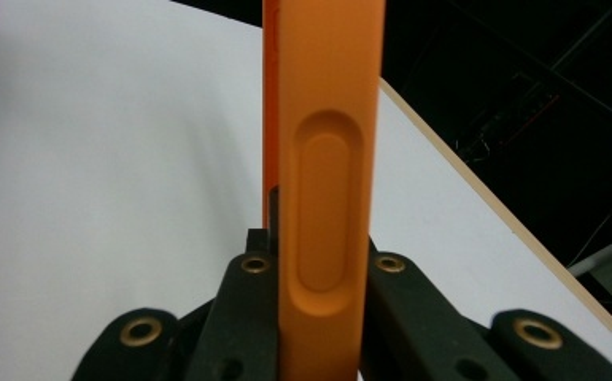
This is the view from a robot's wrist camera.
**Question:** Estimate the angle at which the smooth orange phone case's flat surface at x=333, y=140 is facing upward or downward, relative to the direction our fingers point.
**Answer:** 0°

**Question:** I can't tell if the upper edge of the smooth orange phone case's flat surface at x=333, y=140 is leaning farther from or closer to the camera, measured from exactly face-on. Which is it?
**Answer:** closer to the camera

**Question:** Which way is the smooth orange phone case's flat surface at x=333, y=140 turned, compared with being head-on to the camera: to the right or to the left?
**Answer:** to the right

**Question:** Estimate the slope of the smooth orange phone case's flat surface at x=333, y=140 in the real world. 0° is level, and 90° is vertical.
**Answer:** 66°

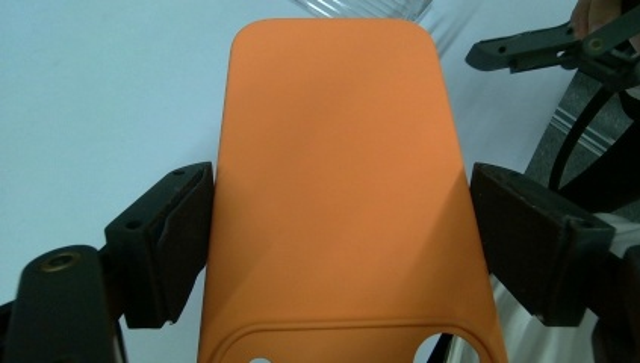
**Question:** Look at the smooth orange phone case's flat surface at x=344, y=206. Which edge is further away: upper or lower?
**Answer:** the upper edge

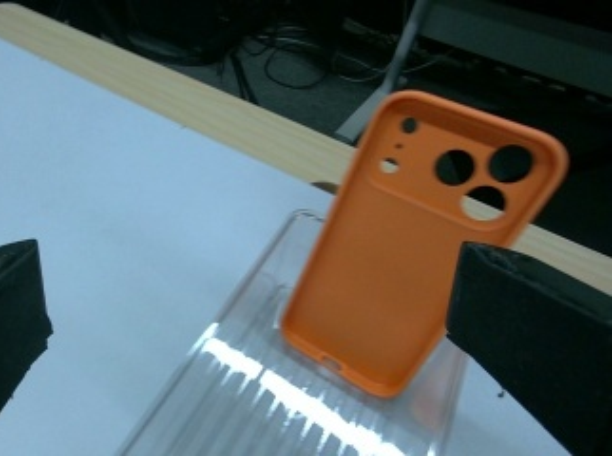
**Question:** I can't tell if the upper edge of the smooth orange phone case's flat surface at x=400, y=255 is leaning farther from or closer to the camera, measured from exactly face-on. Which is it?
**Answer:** closer to the camera

